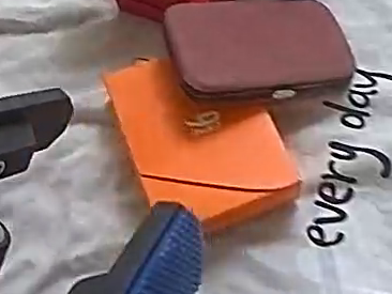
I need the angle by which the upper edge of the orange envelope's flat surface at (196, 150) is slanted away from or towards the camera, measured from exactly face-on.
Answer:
25° away
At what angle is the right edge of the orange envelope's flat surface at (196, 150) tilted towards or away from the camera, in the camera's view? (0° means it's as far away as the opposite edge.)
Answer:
6° towards
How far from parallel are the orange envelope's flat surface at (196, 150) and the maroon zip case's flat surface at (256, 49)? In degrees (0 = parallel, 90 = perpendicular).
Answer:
19°
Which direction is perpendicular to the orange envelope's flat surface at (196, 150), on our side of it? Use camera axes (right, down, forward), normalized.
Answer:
[-0.10, -0.43, -0.90]
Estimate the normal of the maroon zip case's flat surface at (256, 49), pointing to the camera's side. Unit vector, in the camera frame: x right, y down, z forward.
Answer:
[0.22, -0.52, -0.83]
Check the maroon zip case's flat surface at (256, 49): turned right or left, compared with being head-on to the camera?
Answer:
Right
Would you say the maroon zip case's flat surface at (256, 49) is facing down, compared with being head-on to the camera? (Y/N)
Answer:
N
